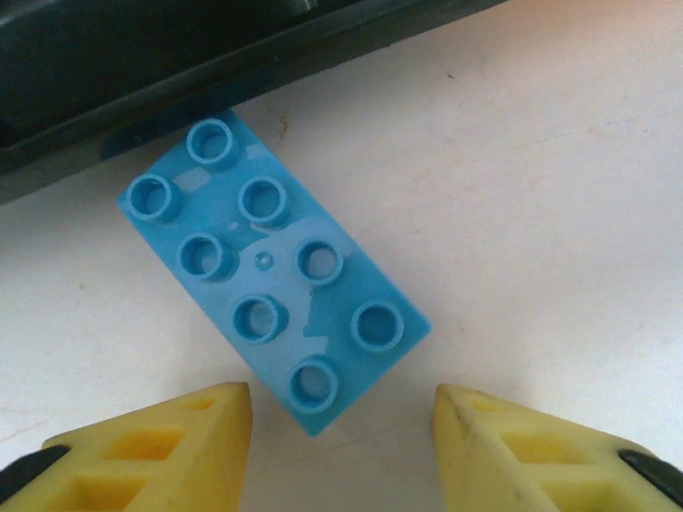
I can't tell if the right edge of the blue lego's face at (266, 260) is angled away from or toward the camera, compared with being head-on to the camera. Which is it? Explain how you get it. Normal (right, down, forward): [-0.09, -0.10, -0.99]
Result: toward the camera
